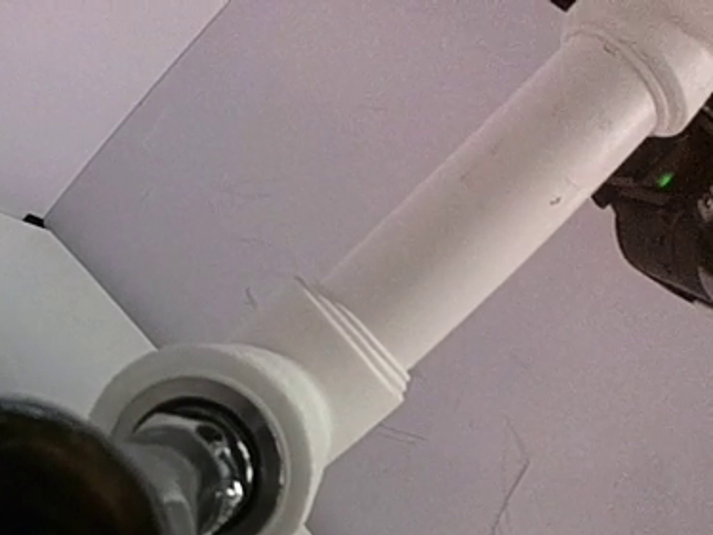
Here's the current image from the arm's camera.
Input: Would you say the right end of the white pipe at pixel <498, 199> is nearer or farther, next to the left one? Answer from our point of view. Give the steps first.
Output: Ends: right <631, 63>; left <362, 330>
Axis, left to right (right, down, forward): x=0.72, y=-0.68, z=0.10
Result: farther
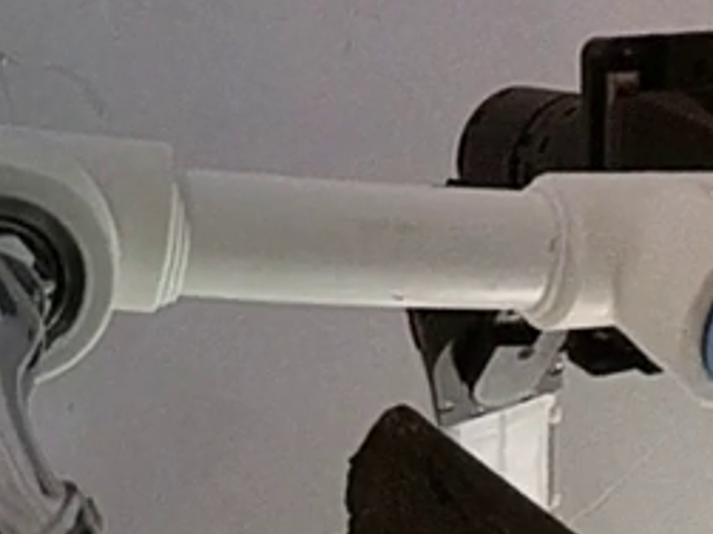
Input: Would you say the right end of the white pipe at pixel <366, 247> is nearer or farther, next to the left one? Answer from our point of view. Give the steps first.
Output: Ends: right <555, 250>; left <176, 238>
Axis, left to right (right, down, forward): x=0.93, y=0.05, z=0.35
Result: farther
